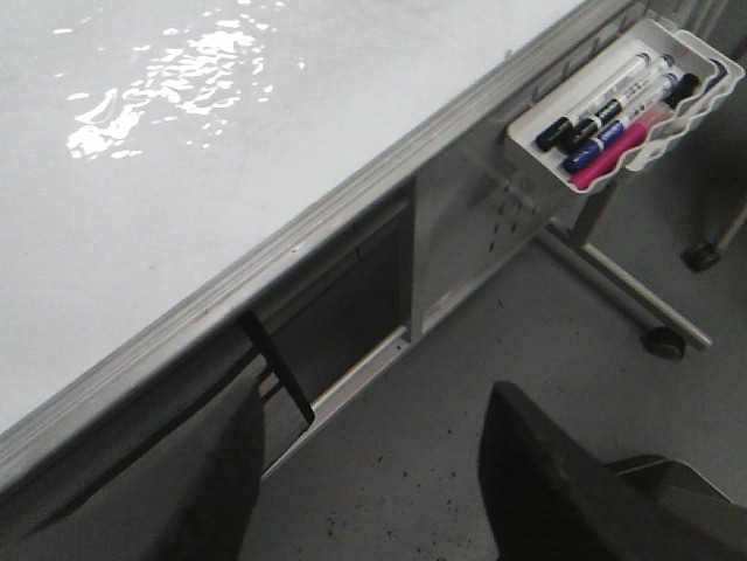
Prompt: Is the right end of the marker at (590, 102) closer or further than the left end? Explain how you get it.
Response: Ends: right (647, 54); left (538, 146)
Axis, left to right (right, down, forward): (0.74, -0.62, 0.27)
Result: further

